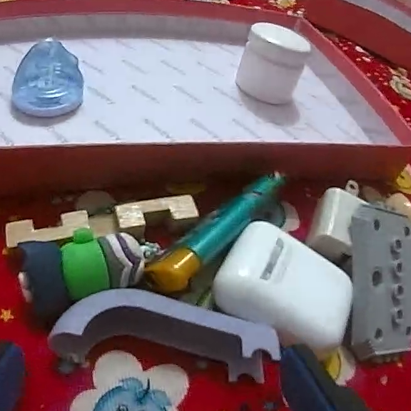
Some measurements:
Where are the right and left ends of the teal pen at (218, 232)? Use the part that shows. (282, 174) and (153, 290)
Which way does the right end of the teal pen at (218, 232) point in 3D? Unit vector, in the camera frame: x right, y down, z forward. [0.61, -0.49, 0.61]
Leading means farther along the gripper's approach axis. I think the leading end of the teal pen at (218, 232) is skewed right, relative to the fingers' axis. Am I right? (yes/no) Yes
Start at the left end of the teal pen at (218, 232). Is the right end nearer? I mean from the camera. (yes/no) No
